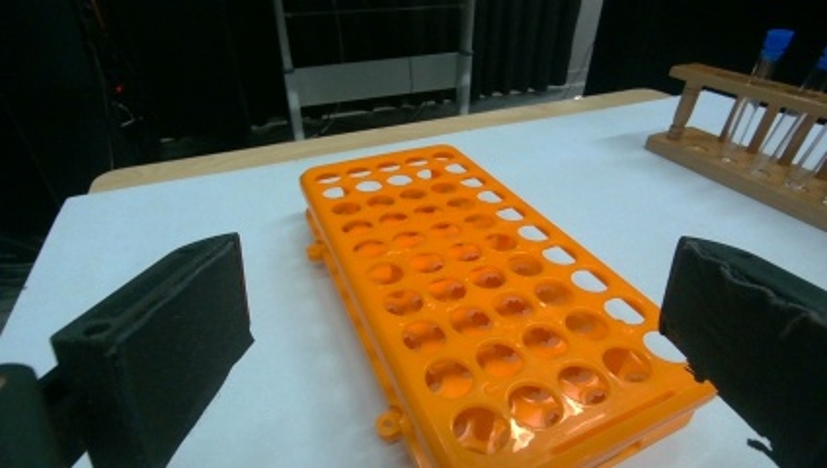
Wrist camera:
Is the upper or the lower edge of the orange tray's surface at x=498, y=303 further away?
The upper edge.
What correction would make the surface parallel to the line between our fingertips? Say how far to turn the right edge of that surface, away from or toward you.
0 degrees.
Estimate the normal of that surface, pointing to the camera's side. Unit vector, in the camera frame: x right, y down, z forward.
x=0.00, y=-0.82, z=-0.57
